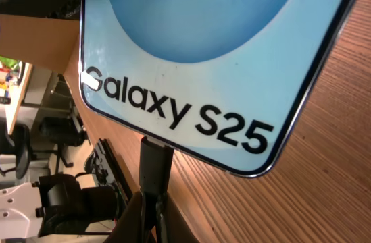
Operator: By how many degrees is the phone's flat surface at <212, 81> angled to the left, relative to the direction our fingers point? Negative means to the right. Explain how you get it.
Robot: Normal (right, down, forward): x=-0.36, y=0.27, z=-0.89
Fingers: x=-0.13, y=-0.42, z=0.90
Result: 29
